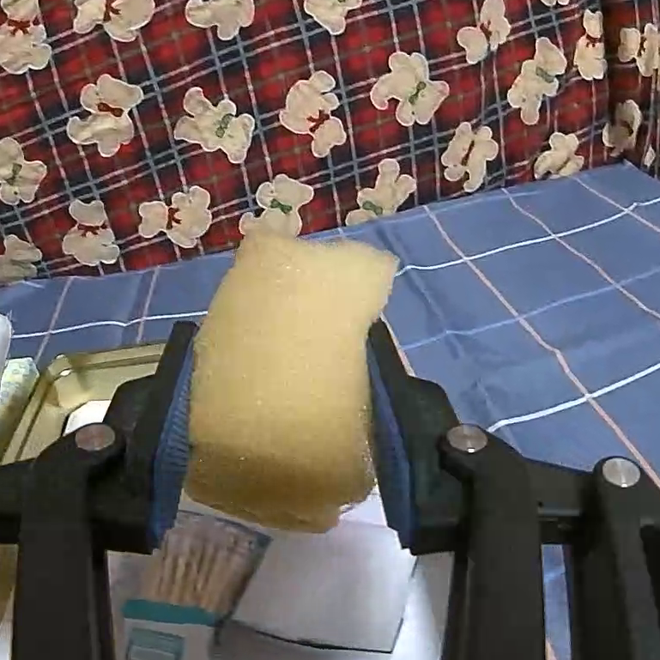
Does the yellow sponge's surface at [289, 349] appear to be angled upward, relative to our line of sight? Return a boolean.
True

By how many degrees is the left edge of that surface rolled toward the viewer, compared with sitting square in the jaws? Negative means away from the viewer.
0

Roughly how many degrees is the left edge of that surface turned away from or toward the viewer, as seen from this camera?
Toward by 2°

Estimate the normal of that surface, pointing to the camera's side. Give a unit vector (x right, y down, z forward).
(0.08, -0.51, -0.86)

